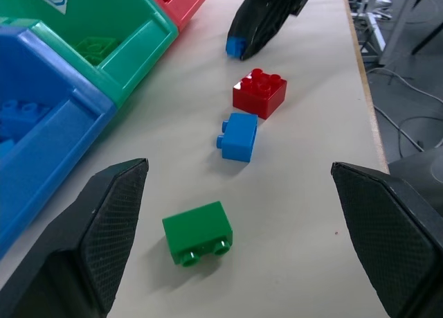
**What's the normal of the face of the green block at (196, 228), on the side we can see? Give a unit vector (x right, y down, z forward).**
x=-0.08, y=-0.65, z=-0.76

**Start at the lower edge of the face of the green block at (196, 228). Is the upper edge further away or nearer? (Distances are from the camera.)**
Further away.

